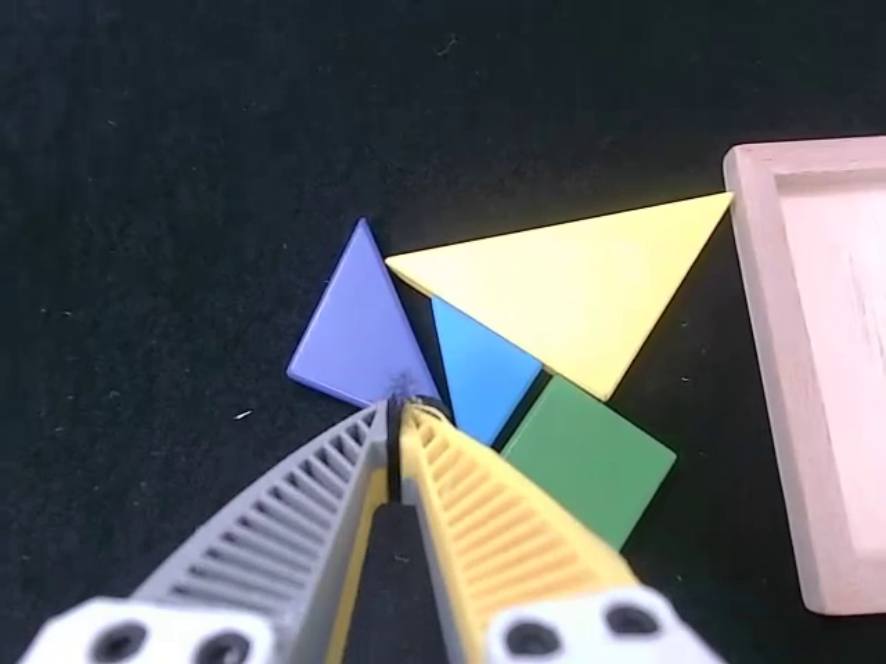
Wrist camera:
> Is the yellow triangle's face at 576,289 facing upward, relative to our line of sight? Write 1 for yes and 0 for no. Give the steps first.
Normal (right, down, forward): (-0.02, -0.23, -0.97)
Result: 1
